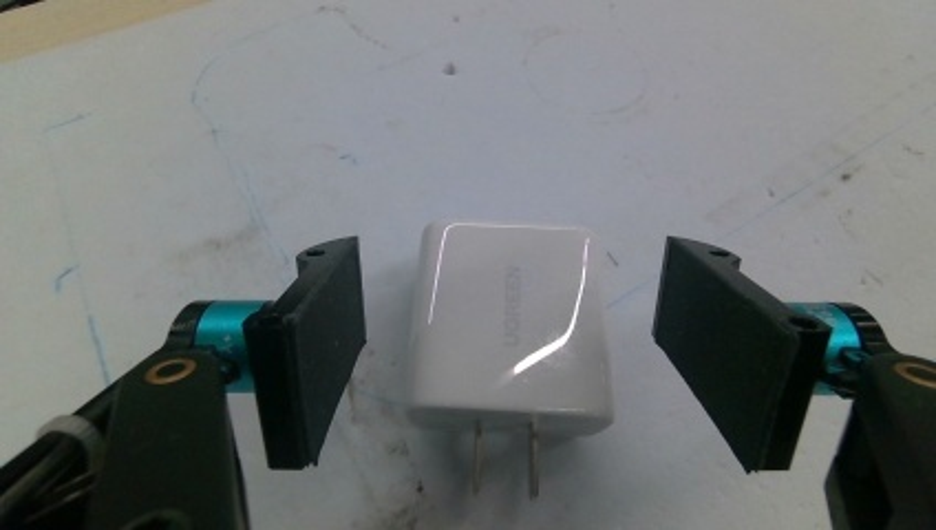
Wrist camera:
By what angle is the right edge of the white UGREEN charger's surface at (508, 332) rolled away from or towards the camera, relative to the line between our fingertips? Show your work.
Normal (right, down, forward): (0.03, -0.49, -0.87)
Line between the fingertips: (1.00, 0.00, 0.00)
Result: away from the camera by 2°
